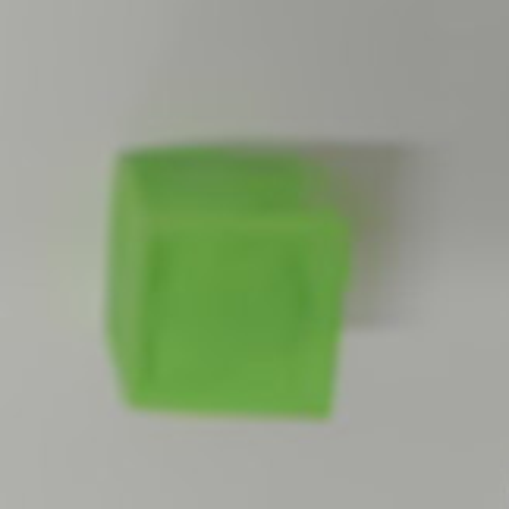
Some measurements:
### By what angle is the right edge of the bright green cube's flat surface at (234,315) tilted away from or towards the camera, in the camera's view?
10° away from the camera

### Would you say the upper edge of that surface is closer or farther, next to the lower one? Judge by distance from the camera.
closer

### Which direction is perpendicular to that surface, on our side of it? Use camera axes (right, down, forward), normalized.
x=0.17, y=0.43, z=-0.89

